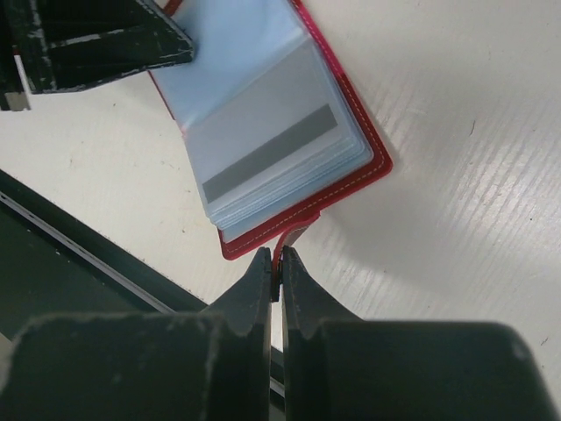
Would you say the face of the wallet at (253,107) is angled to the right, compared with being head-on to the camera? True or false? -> False.
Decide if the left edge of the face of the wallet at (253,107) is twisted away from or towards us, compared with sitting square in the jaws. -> Away from us.
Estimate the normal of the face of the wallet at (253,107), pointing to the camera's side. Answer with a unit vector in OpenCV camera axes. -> [-0.38, 0.04, -0.92]
